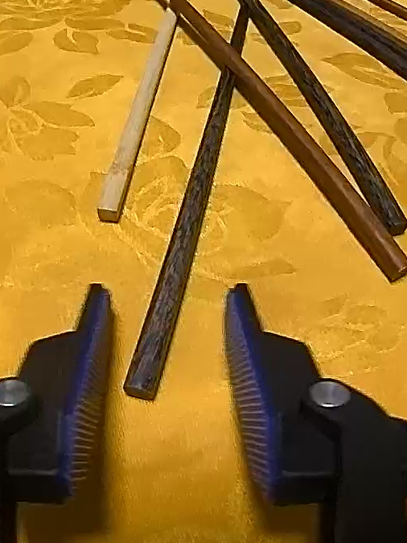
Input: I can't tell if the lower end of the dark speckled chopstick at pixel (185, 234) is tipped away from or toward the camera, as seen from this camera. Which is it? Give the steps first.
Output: Ends: lower (138, 398); upper (230, 69)
Axis, upper to lower (right, down, forward): x=-0.19, y=0.80, z=-0.56
Result: Toward
